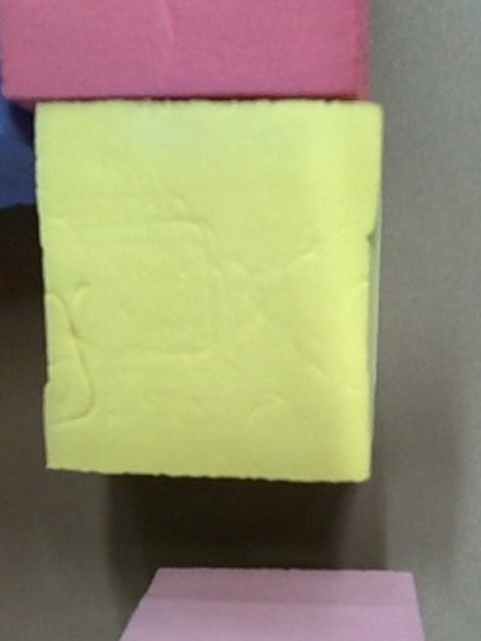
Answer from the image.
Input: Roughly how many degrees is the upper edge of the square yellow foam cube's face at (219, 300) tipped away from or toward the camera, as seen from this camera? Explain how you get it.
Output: Normal (right, down, forward): [-0.18, 0.00, -0.98]
Result: away by 1 degree
